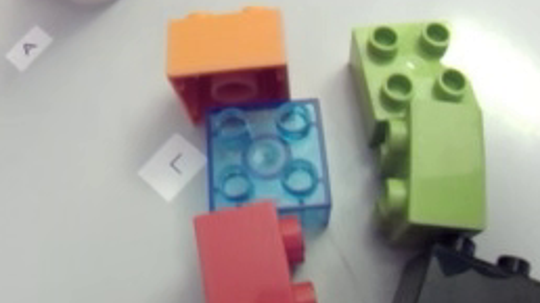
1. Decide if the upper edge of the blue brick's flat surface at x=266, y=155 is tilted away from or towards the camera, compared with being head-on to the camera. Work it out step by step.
Normal (right, down, forward): x=-0.06, y=-0.41, z=-0.91
Result: away from the camera
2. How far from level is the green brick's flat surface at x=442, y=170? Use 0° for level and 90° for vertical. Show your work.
Normal (right, down, forward): x=-0.05, y=-0.37, z=-0.93
Up: x=-0.08, y=-0.37, z=-0.93
Result: 1 degree
